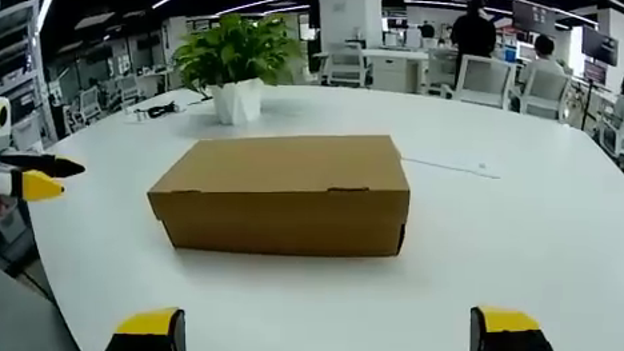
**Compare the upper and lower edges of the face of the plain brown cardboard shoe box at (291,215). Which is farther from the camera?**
the lower edge

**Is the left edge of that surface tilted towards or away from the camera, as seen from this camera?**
away from the camera

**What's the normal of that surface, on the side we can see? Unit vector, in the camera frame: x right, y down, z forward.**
x=-0.11, y=0.52, z=-0.85

